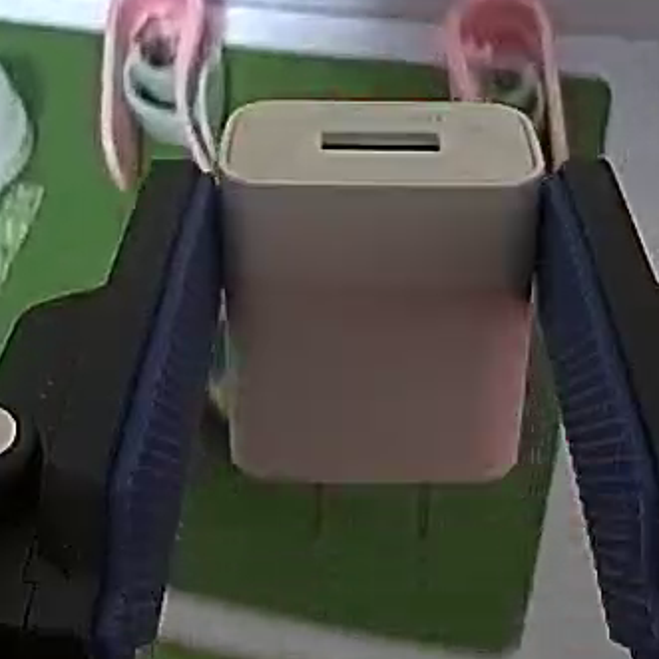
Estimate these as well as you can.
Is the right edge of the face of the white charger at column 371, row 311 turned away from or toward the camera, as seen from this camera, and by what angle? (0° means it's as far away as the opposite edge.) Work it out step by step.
Normal (right, down, forward): (-0.06, 0.45, -0.89)
Result: toward the camera by 2°
